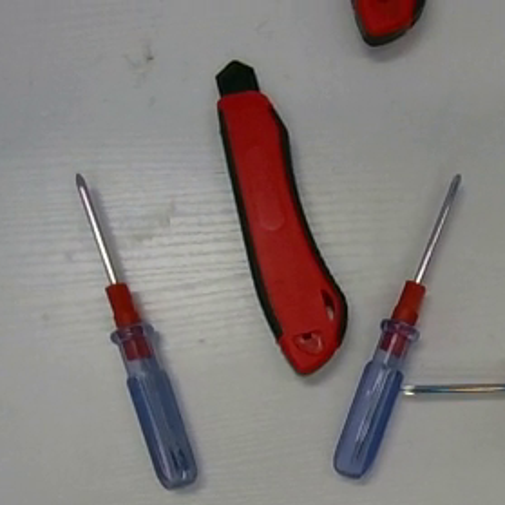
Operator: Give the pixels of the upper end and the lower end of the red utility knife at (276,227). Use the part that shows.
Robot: (229,63) and (317,371)
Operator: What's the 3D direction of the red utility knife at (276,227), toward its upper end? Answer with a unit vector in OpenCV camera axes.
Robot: (-0.25, -0.92, 0.30)
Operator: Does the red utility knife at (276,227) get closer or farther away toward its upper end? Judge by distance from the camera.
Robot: farther away
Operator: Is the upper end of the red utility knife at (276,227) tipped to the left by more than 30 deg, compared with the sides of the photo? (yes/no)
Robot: no
